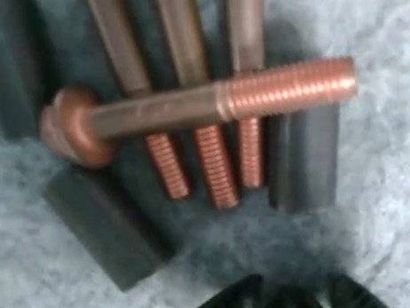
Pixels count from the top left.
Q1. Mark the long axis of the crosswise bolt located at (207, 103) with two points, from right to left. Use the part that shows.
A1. (355, 74) and (42, 136)

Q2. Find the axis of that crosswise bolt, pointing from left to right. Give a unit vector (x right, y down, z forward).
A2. x=0.91, y=-0.18, z=-0.36

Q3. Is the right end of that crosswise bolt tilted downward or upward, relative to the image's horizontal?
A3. Up

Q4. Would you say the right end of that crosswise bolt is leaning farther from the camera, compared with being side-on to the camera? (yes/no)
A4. No

